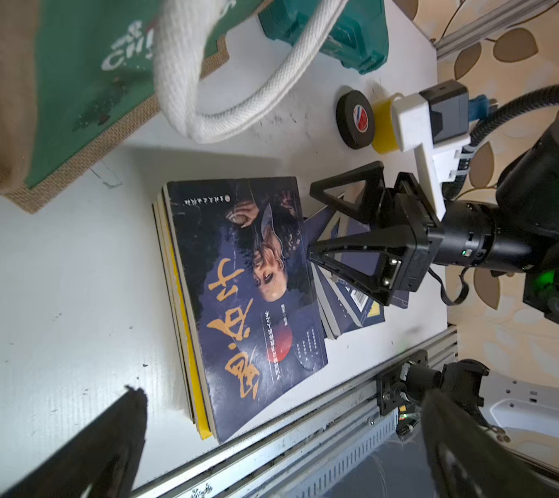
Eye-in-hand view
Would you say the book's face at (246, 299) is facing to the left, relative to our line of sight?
no
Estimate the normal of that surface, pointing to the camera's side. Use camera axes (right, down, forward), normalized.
x=0.65, y=-0.06, z=-0.75
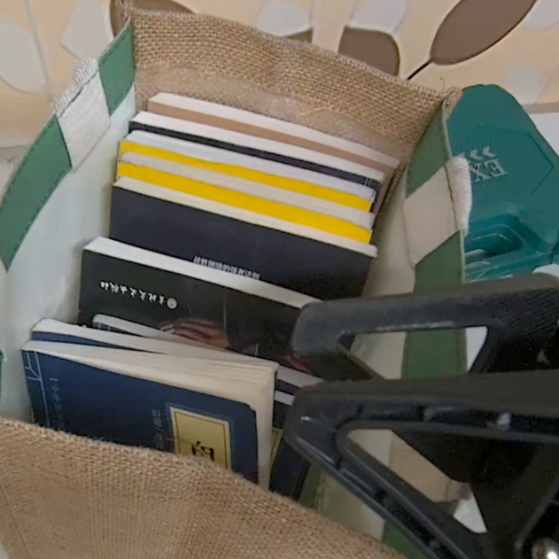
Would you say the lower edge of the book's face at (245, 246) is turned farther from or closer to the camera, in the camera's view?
farther from the camera
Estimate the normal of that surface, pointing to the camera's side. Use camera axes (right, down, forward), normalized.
x=-0.05, y=0.29, z=-0.96
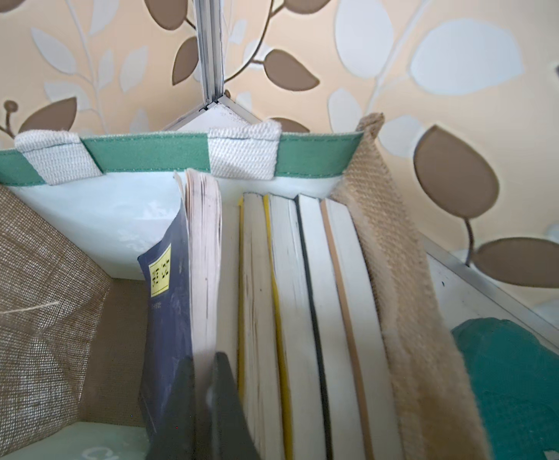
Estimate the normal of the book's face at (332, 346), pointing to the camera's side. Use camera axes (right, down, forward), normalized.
x=0.30, y=-0.43, z=-0.85
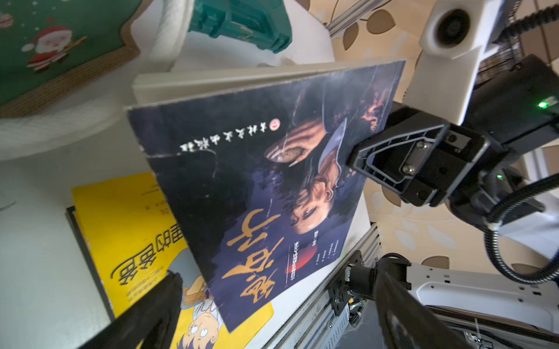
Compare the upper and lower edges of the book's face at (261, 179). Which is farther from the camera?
the lower edge
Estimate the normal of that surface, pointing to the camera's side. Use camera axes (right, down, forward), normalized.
x=0.52, y=0.52, z=-0.67
